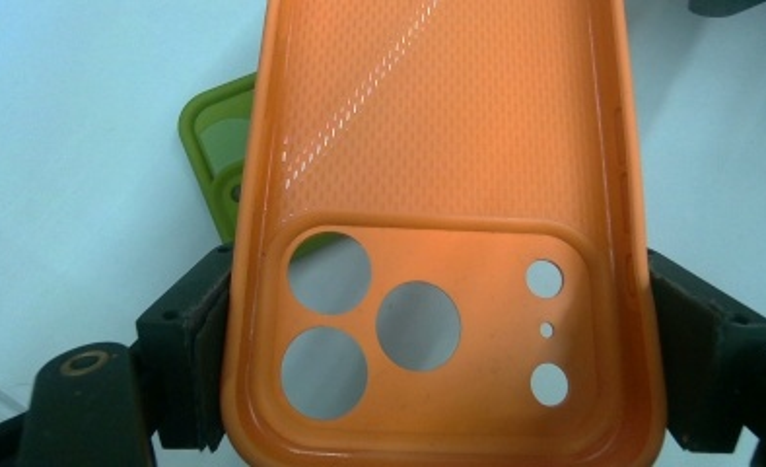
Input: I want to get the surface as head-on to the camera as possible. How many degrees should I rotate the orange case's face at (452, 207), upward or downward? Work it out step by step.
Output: Normal (right, down, forward): (0.01, -0.22, -0.98)
Result: Turn it down by 17 deg.
